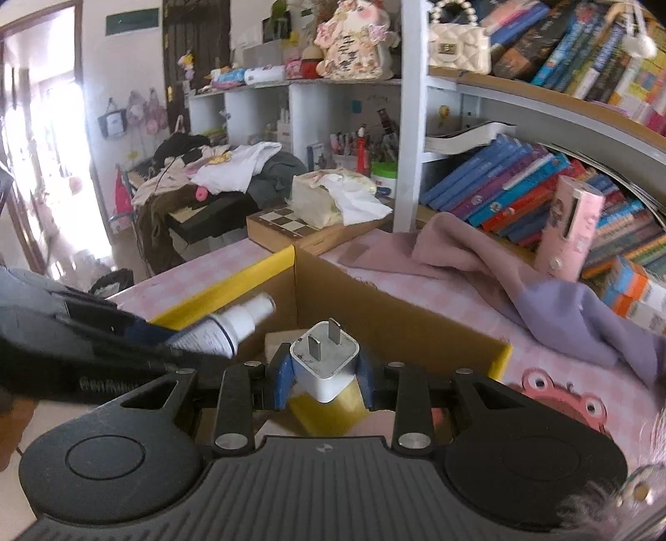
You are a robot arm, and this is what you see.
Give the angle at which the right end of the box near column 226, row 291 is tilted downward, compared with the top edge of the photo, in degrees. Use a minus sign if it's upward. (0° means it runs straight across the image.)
-29
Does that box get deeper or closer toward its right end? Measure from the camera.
Deeper.
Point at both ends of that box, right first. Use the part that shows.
column 296, row 253 and column 156, row 331
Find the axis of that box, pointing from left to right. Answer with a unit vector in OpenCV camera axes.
(0.64, -0.41, 0.65)
